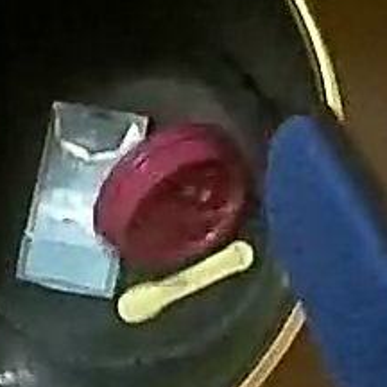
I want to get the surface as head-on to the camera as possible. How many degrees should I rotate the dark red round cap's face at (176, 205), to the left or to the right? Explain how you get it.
Normal (right, down, forward): (0.17, 0.19, -0.97)
Result: Turn it 9 degrees left
